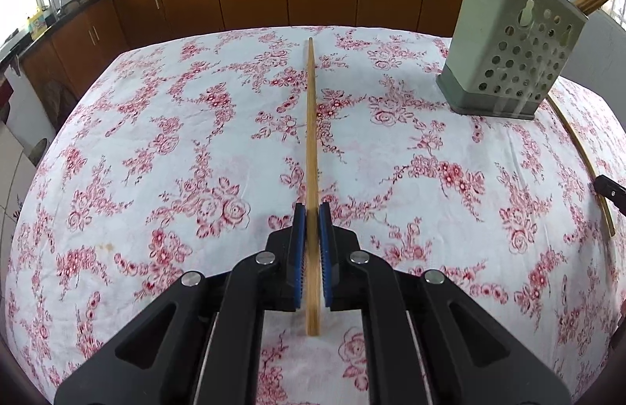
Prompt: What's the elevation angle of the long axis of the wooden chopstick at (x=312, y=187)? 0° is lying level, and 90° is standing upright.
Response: 0 deg.

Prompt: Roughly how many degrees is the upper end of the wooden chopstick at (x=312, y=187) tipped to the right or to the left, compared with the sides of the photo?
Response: 1 deg left.

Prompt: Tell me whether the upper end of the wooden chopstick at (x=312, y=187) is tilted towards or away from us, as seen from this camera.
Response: Away.

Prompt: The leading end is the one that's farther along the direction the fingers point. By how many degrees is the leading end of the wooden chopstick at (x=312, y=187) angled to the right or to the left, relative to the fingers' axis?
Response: 1 deg left.

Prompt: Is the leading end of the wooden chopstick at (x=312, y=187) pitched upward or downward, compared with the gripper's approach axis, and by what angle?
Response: 37 deg up.

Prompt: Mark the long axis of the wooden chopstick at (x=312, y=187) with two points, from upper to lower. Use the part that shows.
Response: (x=310, y=37) and (x=314, y=335)

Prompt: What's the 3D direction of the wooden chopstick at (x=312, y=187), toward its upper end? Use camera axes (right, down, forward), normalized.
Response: (-0.01, -0.90, 0.43)

